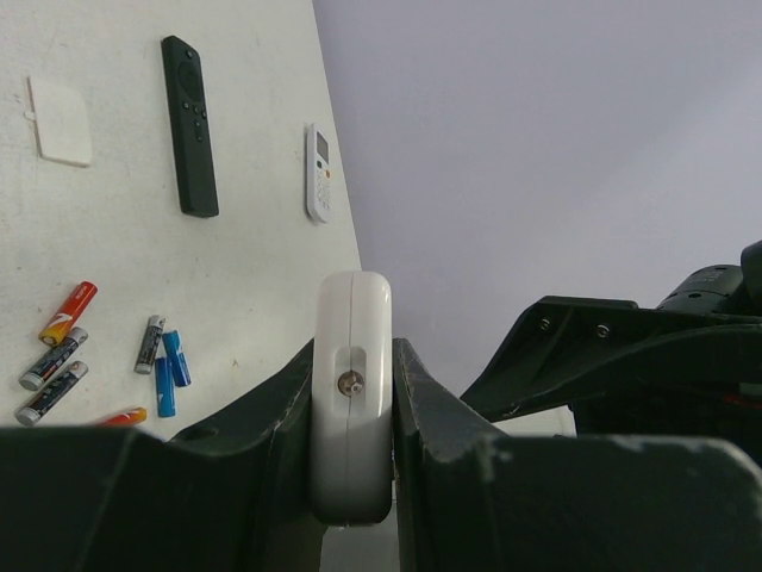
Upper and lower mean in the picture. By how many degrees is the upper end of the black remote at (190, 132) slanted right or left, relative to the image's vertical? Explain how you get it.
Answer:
Ends: upper (178, 36); lower (201, 217)
Result: 7° left.
